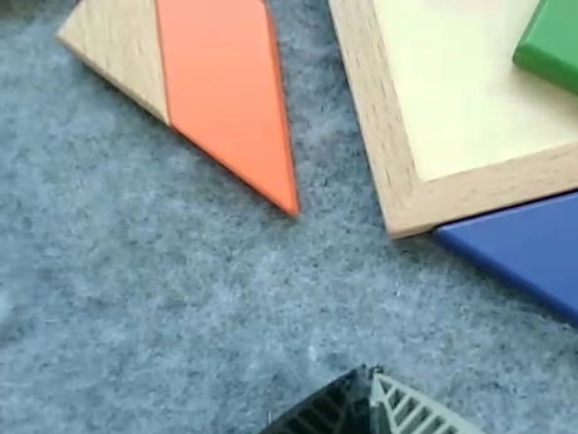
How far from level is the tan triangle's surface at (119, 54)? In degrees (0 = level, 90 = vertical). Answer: 1°
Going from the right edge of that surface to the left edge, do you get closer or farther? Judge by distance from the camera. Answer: farther
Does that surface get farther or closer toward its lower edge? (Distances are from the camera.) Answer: closer
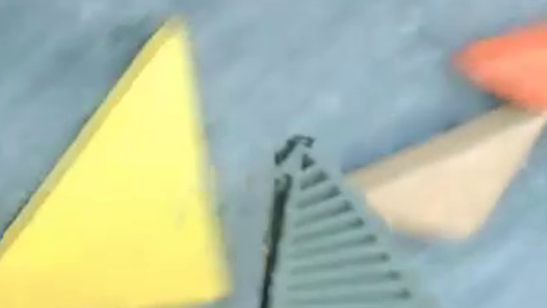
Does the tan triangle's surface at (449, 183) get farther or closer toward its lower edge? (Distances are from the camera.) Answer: farther
